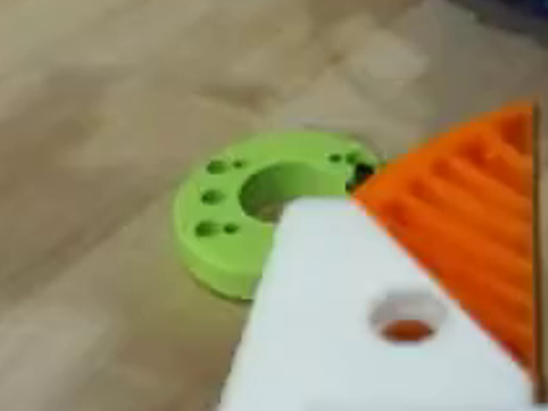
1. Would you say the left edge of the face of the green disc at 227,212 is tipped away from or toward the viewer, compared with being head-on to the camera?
Away from the viewer
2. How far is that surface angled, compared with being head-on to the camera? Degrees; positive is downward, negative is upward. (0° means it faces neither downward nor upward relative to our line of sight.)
-48
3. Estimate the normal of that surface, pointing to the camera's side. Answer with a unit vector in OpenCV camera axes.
x=-0.11, y=-0.74, z=-0.66
